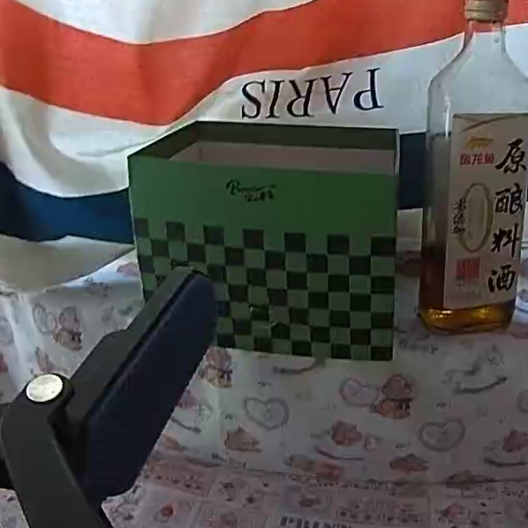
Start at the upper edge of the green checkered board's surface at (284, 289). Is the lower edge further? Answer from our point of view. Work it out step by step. Normal (right, down, forward): [-0.24, 0.44, -0.87]
Result: yes
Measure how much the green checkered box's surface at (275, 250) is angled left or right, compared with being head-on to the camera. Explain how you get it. Normal (right, down, forward): [-0.24, 0.44, -0.87]
Result: 14° left
